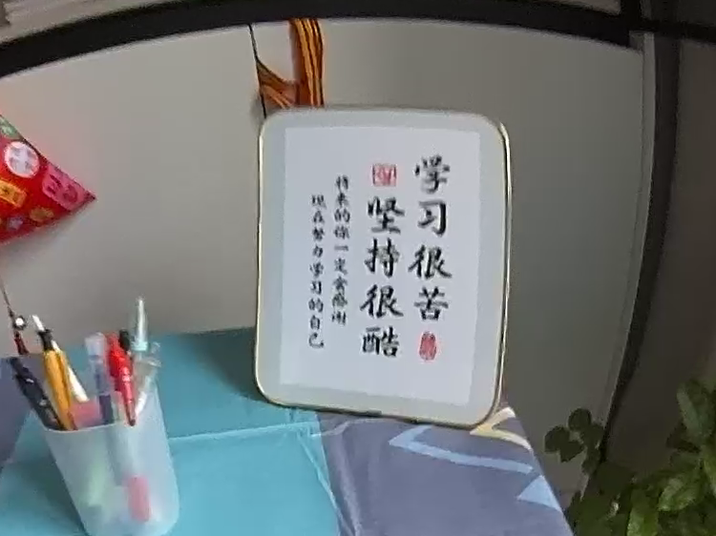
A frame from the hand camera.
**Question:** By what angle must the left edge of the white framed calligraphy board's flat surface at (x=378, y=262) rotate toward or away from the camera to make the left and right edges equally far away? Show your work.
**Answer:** Normal (right, down, forward): x=-0.15, y=-0.07, z=-0.99
Result: turn it toward the camera by 7°

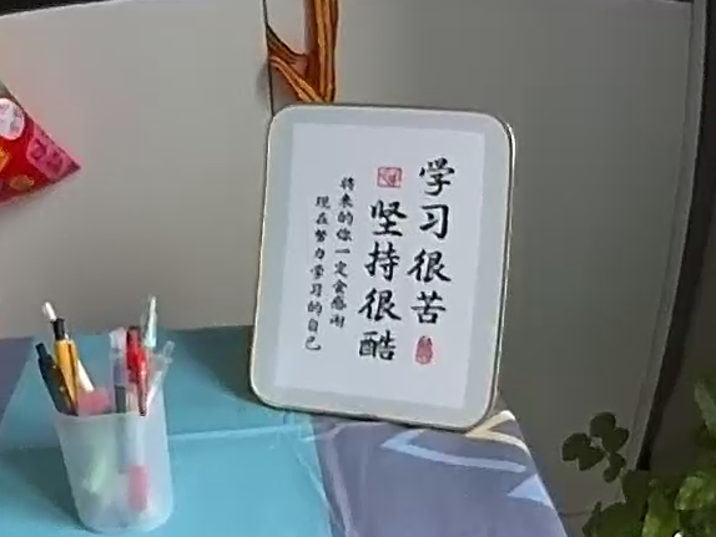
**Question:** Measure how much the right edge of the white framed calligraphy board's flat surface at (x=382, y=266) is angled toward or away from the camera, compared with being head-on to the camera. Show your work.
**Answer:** Normal (right, down, forward): x=-0.16, y=-0.04, z=-0.99
Result: toward by 8°

